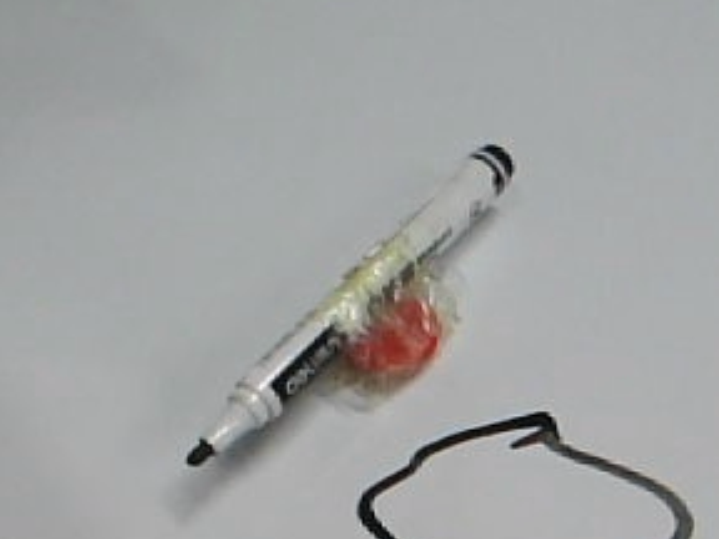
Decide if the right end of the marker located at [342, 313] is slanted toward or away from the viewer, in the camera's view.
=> away from the viewer
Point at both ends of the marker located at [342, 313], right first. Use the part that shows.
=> [506, 153] and [188, 462]
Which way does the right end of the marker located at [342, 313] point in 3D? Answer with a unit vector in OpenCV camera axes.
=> x=0.64, y=-0.61, z=0.47
